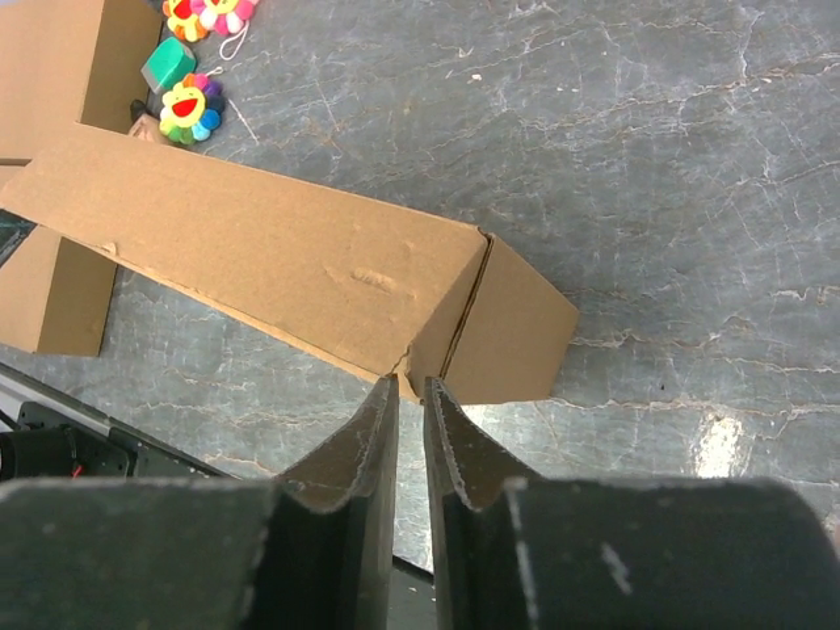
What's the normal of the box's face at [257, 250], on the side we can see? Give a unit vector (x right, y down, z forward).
[-0.24, -0.52, -0.82]
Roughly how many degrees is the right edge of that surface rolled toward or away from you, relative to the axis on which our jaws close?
14 degrees toward
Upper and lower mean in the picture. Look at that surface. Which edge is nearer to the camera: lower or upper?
Lower
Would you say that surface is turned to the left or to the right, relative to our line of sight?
Left
